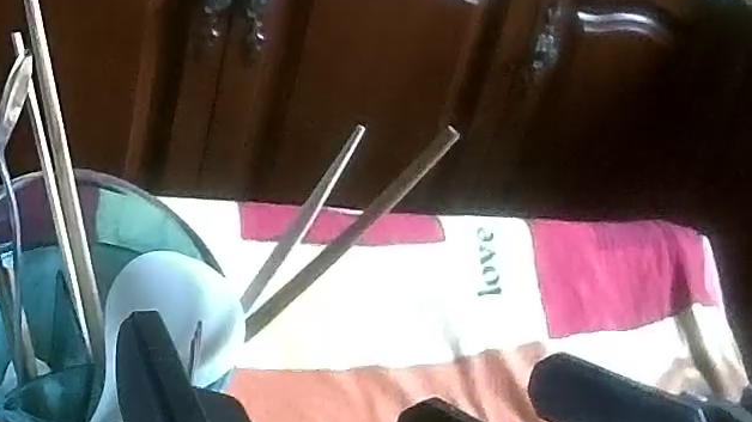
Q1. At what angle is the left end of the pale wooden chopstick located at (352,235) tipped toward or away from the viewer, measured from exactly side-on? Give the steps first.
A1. Ends: left (242,333); right (455,130)
Axis, right to left (right, down, forward): x=-0.73, y=0.68, z=0.07
Result: away by 7 degrees

